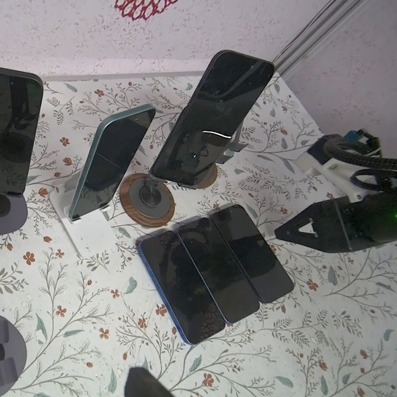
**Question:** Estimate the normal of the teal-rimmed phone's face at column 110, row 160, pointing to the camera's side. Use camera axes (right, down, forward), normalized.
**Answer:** (0.66, 0.73, -0.20)

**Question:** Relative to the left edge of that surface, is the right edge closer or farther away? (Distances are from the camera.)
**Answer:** Farther away

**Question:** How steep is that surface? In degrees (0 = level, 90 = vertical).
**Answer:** 80°

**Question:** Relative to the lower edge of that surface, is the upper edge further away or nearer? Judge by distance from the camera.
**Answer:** Nearer

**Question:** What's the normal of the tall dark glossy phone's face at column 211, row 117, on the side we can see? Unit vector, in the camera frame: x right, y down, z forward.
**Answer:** (0.39, 0.60, -0.70)

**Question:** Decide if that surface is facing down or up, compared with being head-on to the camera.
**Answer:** Down

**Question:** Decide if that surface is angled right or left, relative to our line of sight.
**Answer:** Right

